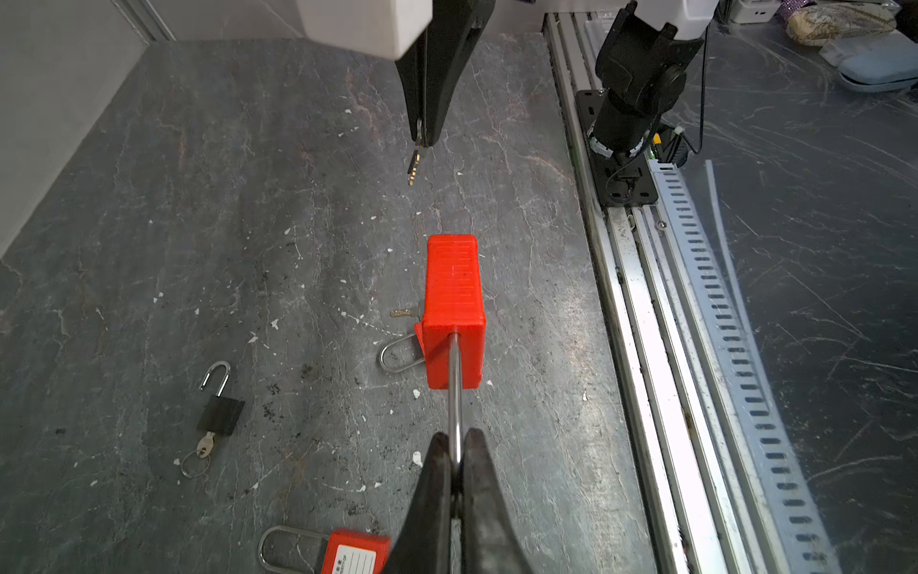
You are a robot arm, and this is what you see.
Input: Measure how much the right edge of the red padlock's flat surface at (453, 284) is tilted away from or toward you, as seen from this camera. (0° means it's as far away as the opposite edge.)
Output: 5° toward me
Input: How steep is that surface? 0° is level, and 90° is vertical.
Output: 16°
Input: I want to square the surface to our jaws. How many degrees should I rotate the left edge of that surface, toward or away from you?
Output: Turn it 3° toward me
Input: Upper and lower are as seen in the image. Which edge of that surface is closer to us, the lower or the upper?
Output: The lower edge
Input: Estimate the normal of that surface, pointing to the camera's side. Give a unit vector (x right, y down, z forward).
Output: x=-0.05, y=-0.65, z=-0.76
